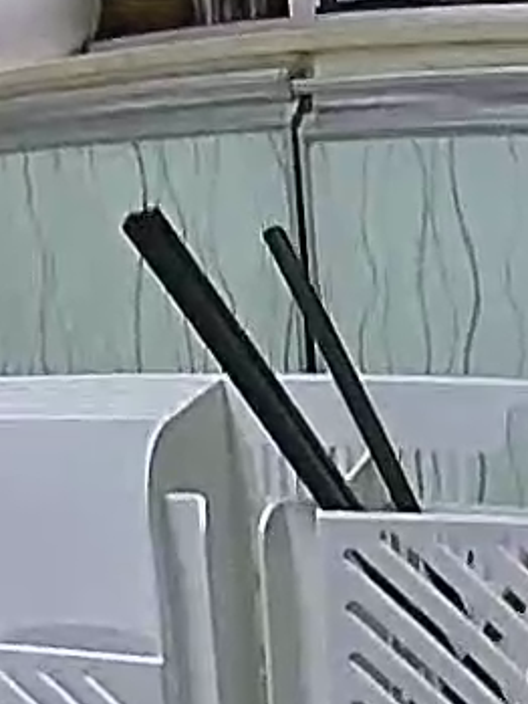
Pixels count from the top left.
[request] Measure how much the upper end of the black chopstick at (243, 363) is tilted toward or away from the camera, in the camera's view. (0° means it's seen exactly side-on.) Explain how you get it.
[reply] Ends: upper (135, 211); lower (348, 518)
Axis, lower to upper (right, down, forward): [-0.56, -0.82, -0.12]
Result: 7 degrees toward the camera
